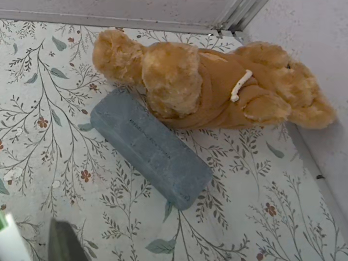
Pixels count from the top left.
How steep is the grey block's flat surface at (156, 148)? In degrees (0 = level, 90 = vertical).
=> 3 degrees
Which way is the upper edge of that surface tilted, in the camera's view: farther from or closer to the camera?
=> farther
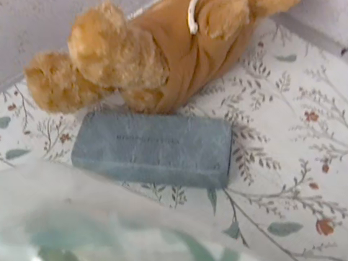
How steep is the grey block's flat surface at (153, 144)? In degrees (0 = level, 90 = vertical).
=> 3 degrees
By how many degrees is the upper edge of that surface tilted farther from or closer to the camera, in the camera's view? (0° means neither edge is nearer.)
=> farther by 38 degrees
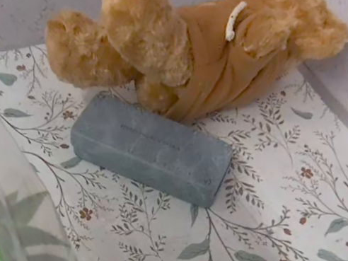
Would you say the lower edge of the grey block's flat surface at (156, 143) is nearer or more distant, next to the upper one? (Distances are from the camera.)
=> nearer
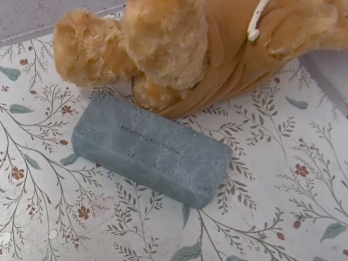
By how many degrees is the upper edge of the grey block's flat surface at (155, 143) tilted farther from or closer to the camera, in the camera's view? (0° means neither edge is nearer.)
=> farther by 37 degrees
